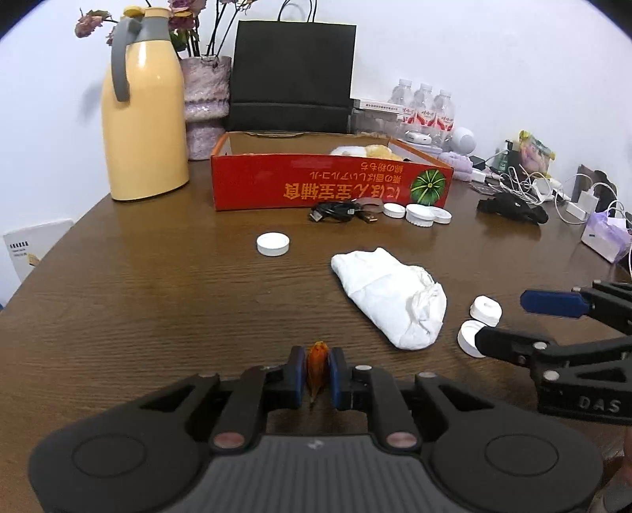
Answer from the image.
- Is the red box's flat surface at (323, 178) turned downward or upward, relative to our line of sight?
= Down
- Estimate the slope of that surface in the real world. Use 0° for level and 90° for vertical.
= 88°
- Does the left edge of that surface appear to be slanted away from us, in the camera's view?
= No
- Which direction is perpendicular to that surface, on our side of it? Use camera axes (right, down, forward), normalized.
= x=0.19, y=0.56, z=-0.81
